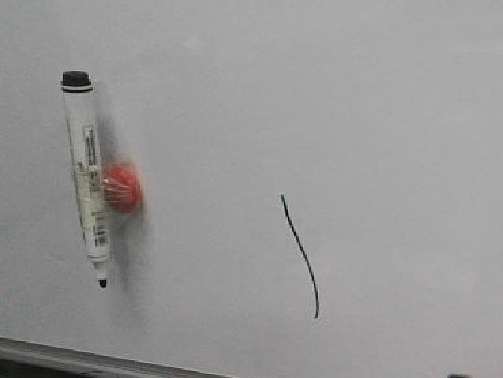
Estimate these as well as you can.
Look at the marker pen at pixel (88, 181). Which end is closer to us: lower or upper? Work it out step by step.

Ends: lower (103, 287); upper (73, 71)
Axis, upper to lower (right, down, forward): [0.01, 0.92, 0.39]
Result: The upper end.

